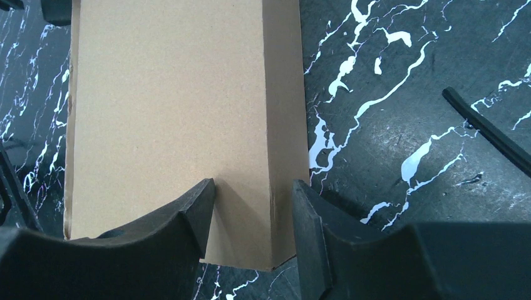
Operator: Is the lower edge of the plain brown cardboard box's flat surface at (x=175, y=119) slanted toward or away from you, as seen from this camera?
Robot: toward
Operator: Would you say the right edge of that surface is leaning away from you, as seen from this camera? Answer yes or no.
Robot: no
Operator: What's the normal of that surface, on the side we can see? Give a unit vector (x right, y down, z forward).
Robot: [-0.48, -0.09, -0.88]
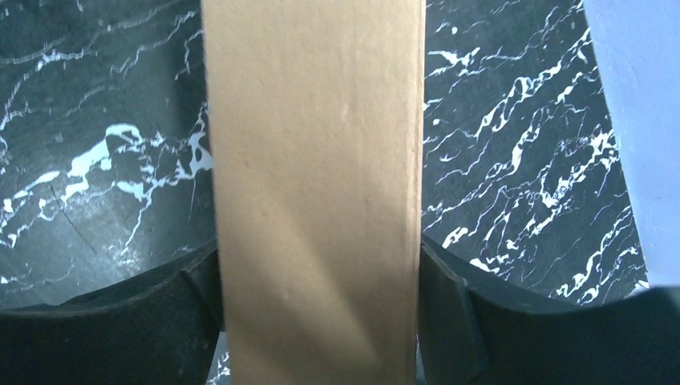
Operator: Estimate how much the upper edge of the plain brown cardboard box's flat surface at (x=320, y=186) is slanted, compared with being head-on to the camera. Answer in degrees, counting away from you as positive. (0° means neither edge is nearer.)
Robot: -6
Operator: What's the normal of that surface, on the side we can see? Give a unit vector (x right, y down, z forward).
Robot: [0.03, 0.13, -0.99]
